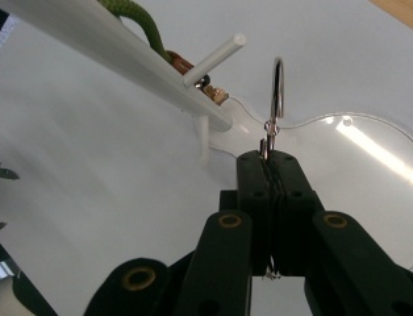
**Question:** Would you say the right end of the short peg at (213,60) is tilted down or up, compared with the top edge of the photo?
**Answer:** up

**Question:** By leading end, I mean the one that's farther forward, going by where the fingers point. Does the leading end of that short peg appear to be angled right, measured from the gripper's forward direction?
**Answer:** no

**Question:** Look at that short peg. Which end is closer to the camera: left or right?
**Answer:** right

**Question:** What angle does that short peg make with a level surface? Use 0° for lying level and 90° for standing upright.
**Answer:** 33 degrees

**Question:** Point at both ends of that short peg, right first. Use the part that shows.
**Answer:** (244,36) and (184,83)

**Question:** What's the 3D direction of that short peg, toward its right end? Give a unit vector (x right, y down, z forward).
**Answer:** (0.59, -0.24, -0.77)

